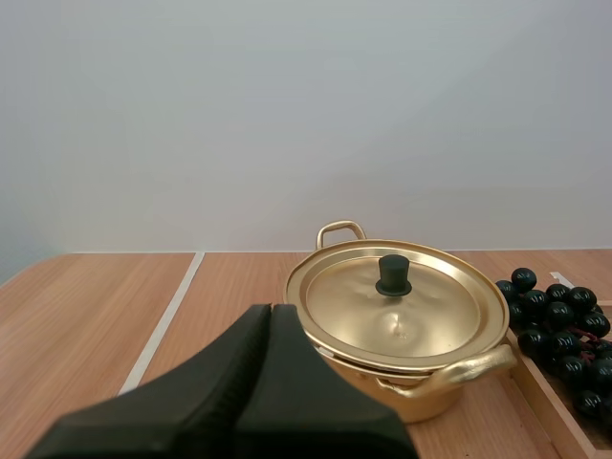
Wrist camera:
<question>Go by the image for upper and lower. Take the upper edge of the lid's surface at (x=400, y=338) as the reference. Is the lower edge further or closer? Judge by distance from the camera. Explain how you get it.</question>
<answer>Normal (right, down, forward): [-0.01, -0.90, -0.43]
Result: closer</answer>
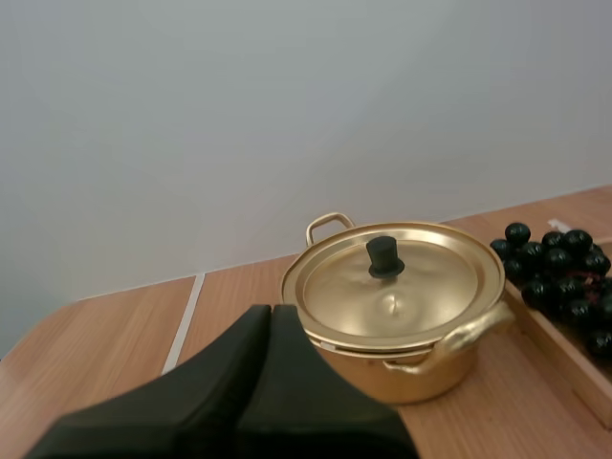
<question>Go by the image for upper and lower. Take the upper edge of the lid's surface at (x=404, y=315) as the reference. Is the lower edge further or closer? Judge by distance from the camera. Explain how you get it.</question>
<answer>Normal (right, down, forward): [-0.20, -0.89, -0.42]
Result: closer</answer>
